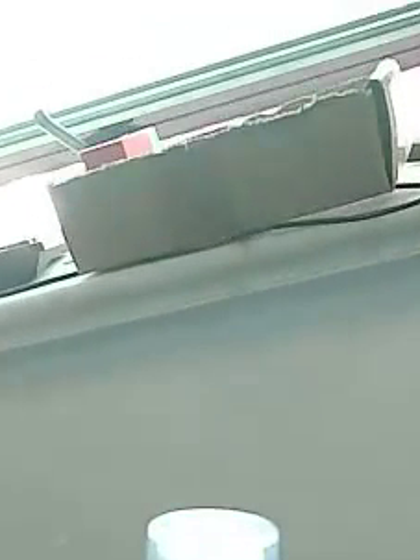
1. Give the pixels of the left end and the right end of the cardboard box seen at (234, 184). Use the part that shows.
(66, 240) and (408, 126)
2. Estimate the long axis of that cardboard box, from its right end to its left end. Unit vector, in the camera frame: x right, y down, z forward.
(-0.88, 0.25, 0.39)
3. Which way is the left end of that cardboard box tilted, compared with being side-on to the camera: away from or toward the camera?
Away from the camera.
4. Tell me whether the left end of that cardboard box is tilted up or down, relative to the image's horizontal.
Down.
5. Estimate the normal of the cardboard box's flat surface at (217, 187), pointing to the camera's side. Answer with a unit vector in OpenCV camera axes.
(-0.28, 0.38, -0.88)
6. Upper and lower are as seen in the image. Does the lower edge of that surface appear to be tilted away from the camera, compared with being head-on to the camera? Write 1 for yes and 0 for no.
1
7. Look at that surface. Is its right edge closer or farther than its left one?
Closer.
